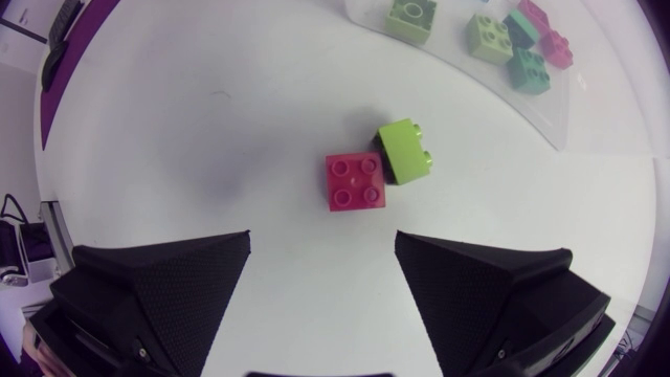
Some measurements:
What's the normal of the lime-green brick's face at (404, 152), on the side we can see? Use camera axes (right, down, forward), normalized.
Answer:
(-0.04, 0.01, -1.00)
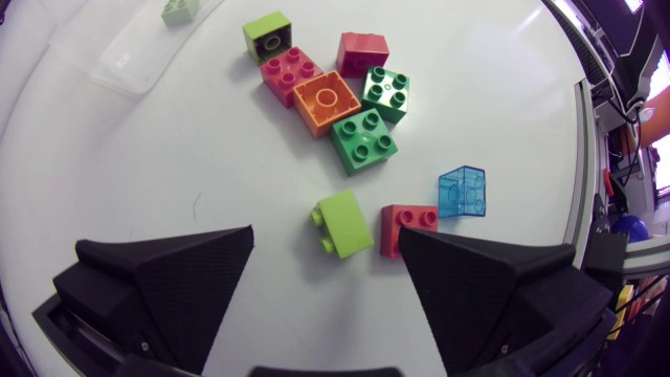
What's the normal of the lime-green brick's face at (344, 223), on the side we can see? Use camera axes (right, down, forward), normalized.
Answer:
(0.14, -0.17, -0.97)
